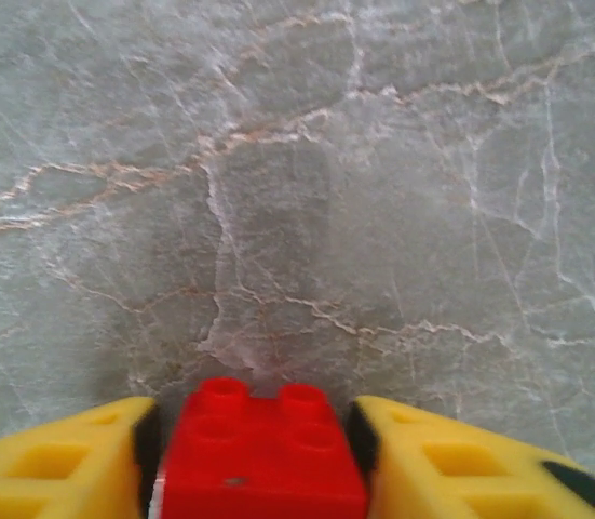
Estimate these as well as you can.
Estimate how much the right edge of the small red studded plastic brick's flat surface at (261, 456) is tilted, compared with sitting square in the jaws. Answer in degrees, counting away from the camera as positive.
5
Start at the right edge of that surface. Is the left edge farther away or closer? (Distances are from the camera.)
closer
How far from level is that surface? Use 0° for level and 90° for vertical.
78 degrees
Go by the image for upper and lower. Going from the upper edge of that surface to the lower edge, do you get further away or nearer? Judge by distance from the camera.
nearer
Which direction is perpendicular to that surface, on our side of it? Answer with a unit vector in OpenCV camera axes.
[0.12, -0.94, -0.31]
